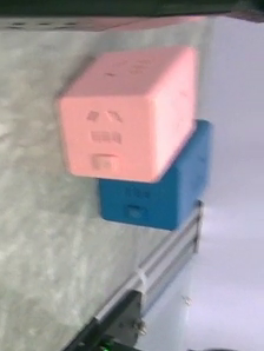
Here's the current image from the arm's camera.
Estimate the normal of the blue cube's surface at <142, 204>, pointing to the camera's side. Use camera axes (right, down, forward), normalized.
x=-0.39, y=0.46, z=-0.80

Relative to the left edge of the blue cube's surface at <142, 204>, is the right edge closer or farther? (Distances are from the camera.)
Closer.

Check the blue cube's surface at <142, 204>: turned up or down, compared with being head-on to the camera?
Down.

